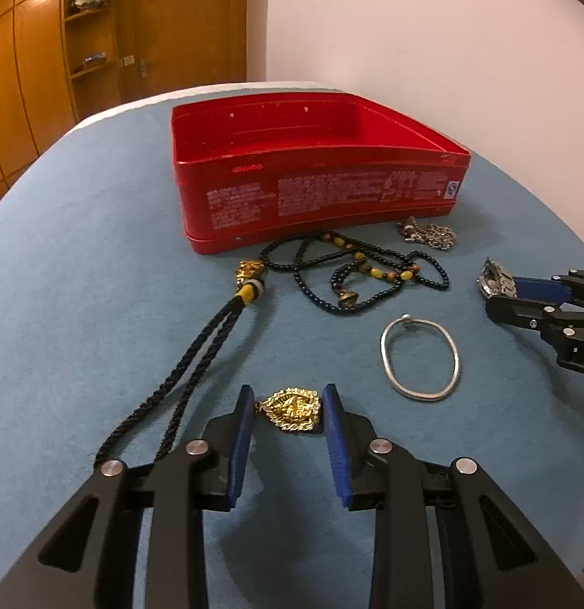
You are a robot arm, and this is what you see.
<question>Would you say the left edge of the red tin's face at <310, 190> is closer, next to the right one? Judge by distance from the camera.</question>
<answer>yes</answer>
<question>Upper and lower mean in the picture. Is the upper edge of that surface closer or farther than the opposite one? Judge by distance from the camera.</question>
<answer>closer</answer>
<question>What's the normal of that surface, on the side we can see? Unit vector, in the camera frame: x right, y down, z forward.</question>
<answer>x=0.35, y=0.72, z=-0.60</answer>
